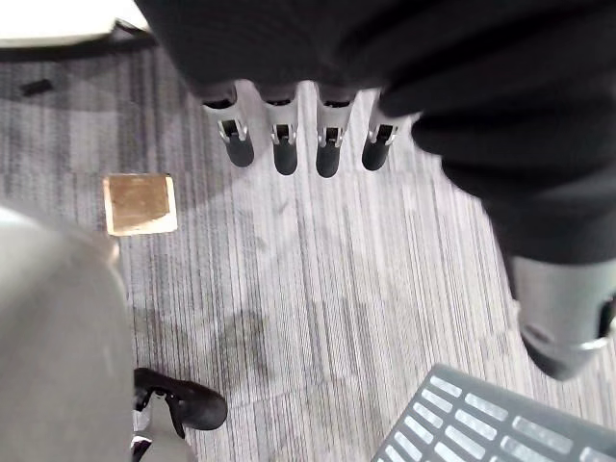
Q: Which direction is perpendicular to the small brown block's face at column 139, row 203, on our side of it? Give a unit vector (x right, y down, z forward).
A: x=0.29, y=-0.13, z=-0.95
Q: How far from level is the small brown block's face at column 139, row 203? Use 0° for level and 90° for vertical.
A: 1°.
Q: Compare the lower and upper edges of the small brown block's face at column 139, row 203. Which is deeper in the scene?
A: Upper.
